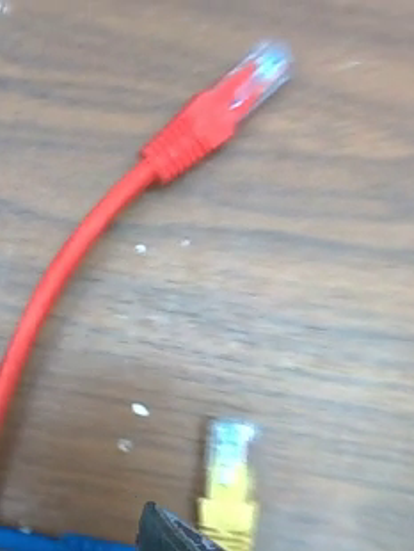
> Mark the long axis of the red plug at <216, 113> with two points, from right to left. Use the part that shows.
<289, 50> and <150, 169>
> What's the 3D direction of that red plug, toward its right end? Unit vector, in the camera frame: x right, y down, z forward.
[0.71, -0.62, 0.33]
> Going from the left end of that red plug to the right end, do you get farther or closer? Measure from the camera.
farther
